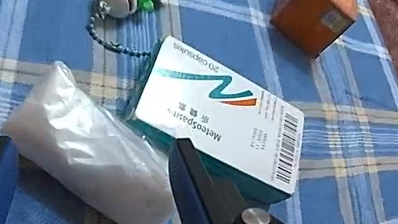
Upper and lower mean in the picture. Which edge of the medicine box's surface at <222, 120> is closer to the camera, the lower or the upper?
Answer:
lower
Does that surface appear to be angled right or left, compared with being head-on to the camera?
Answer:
right
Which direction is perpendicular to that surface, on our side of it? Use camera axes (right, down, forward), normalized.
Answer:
x=0.49, y=-0.38, z=-0.79
